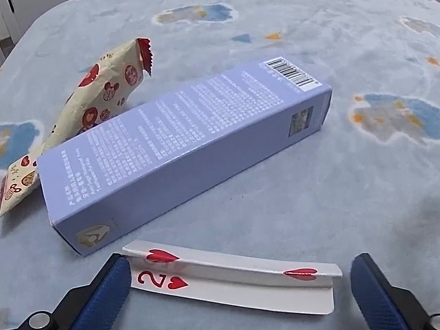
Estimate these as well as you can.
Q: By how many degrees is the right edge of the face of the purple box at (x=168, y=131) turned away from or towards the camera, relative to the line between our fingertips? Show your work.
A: Normal (right, down, forward): x=-0.03, y=-0.64, z=-0.77
Line between the fingertips: x=1.00, y=0.01, z=-0.05
Result: 0°
